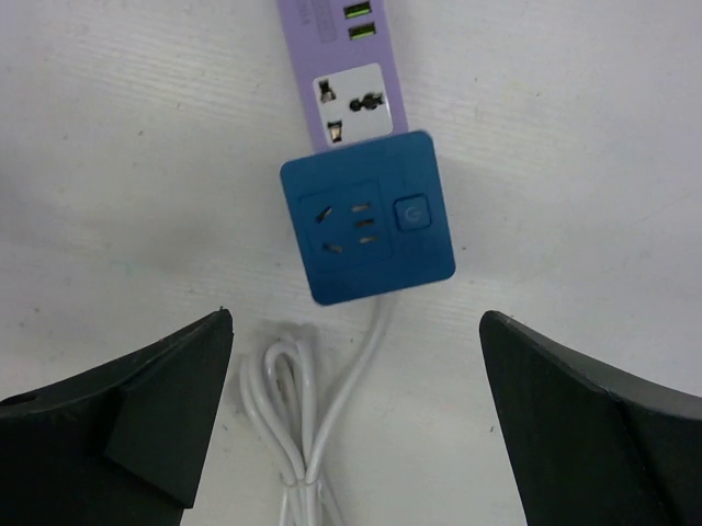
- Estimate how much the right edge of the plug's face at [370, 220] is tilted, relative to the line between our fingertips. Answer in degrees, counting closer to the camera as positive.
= 1
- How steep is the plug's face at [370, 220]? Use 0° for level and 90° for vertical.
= 2 degrees
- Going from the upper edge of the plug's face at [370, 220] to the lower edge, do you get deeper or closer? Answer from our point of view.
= deeper
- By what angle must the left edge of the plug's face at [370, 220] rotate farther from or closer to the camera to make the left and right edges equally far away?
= 0 degrees
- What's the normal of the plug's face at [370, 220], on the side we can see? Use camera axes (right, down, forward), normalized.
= [-0.04, 0.26, -0.96]
